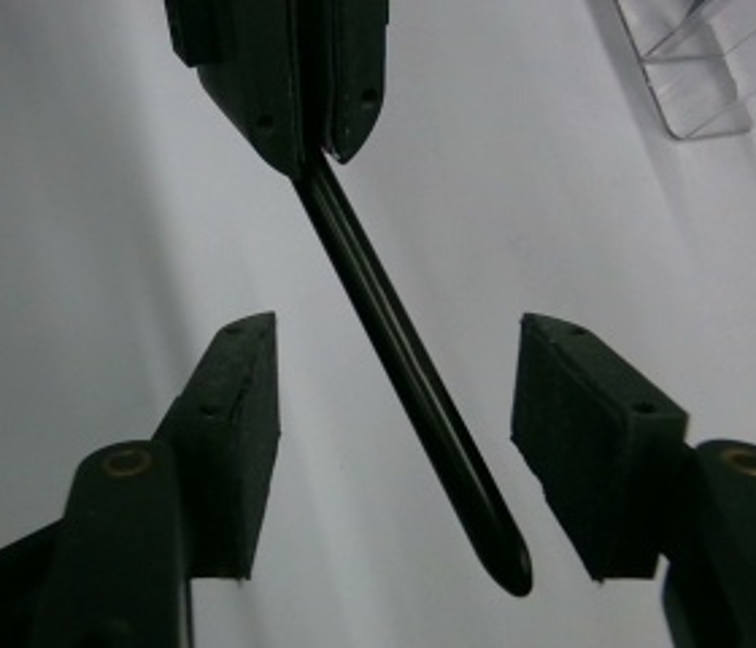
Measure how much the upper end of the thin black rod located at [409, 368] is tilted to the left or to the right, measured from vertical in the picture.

27 deg to the left

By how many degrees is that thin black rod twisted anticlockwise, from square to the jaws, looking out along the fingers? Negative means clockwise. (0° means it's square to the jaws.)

29

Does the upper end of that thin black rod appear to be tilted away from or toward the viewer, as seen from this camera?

away from the viewer

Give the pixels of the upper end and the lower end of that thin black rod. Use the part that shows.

[305, 160] and [523, 594]

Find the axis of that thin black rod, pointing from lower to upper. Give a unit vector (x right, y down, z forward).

[-0.43, -0.87, 0.22]

